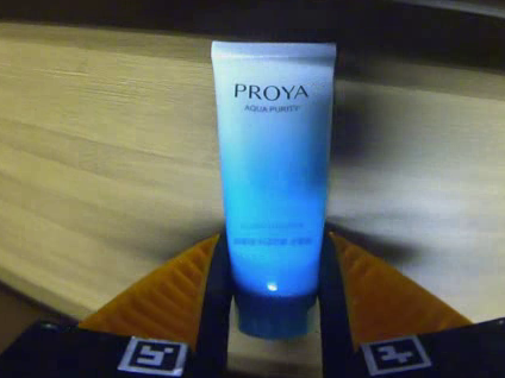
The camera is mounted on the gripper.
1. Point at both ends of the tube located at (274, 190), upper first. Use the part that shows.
(272, 40) and (277, 338)
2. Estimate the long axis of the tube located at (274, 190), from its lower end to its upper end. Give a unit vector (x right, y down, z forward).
[-0.03, -0.91, -0.42]
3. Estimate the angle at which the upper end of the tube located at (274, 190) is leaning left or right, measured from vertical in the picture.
left by 1°
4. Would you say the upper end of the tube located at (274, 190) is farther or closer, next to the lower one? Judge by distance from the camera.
closer
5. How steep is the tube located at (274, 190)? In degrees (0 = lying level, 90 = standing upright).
19°
